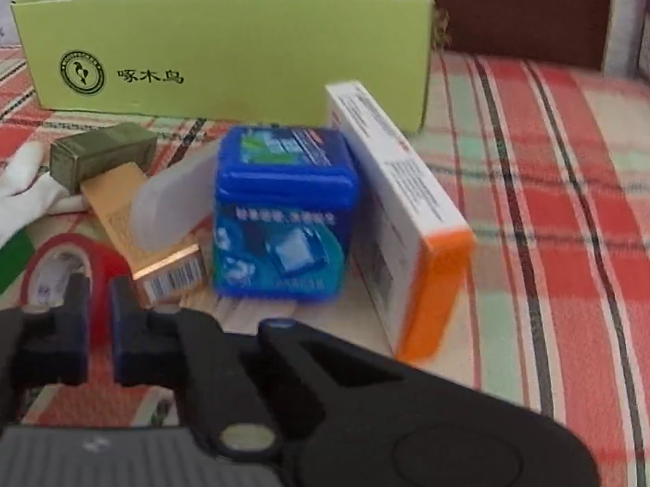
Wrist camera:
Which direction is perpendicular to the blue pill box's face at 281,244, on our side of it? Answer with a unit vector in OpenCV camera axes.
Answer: (0.10, 0.52, -0.85)
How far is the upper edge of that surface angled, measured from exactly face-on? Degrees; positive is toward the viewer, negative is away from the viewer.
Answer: 32
